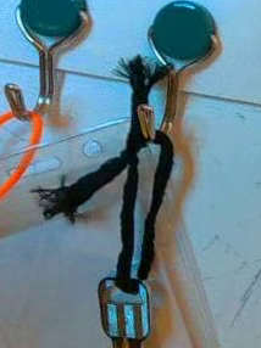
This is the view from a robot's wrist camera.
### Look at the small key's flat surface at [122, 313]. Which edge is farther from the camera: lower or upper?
The lower edge

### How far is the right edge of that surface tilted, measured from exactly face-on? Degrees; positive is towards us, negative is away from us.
34

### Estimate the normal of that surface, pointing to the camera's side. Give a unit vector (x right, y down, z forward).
x=-0.53, y=0.19, z=-0.82

